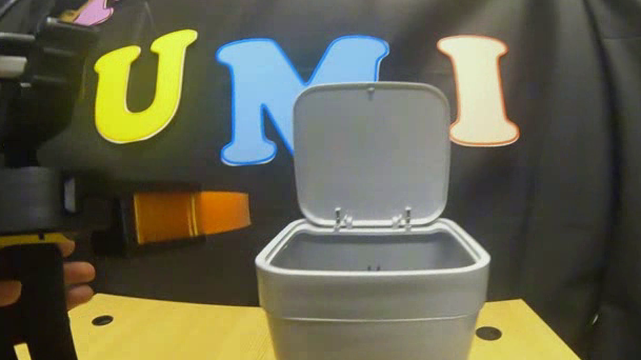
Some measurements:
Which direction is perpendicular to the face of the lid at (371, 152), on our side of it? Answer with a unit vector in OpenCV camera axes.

(-0.10, 0.20, -0.97)

